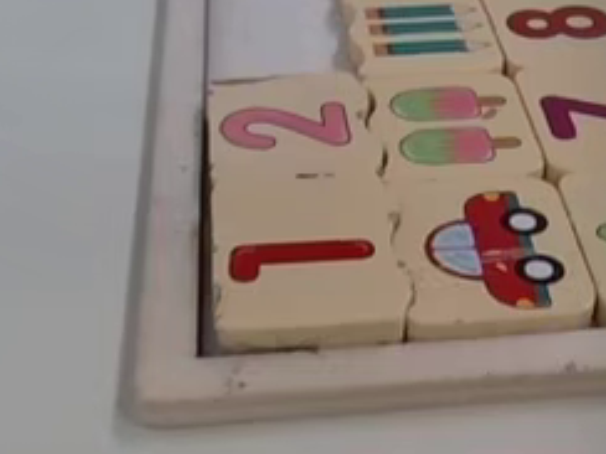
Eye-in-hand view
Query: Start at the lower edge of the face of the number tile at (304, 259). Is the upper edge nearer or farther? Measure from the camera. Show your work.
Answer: Normal (right, down, forward): [-0.07, -0.84, -0.54]
Result: farther
